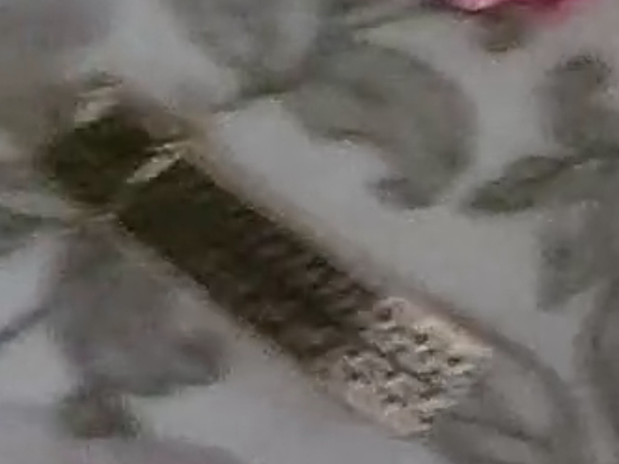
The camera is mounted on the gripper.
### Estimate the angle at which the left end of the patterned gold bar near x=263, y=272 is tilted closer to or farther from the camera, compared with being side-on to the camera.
10 degrees closer to the camera.

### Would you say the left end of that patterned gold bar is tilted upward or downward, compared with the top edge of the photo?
Upward.

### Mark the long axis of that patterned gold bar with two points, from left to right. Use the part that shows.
x=71, y=114 and x=466, y=414

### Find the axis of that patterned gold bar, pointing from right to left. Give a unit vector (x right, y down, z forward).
(-0.76, -0.63, -0.17)

